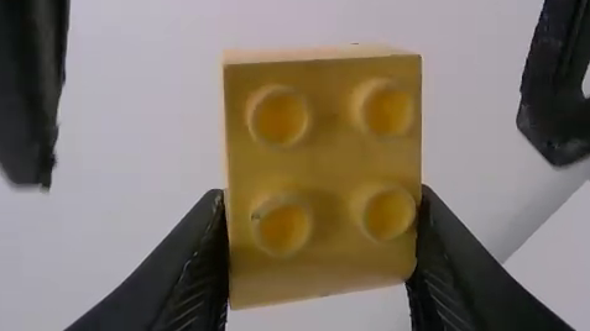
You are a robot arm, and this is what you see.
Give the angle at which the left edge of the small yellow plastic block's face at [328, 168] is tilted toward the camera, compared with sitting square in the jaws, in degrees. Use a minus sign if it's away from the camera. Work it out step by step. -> Normal (right, down, forward): [0.06, 0.35, -0.93]
Line between the fingertips: [1.00, 0.00, -0.03]
Result: 5
